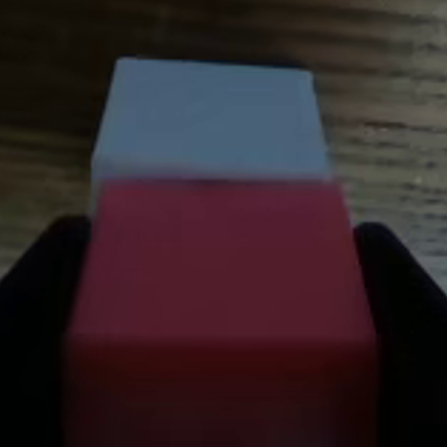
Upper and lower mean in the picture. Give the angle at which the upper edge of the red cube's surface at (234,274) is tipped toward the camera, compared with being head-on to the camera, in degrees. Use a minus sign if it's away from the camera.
-50
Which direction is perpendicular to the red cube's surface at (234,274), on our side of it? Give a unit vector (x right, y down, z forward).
x=0.08, y=-0.80, z=-0.60
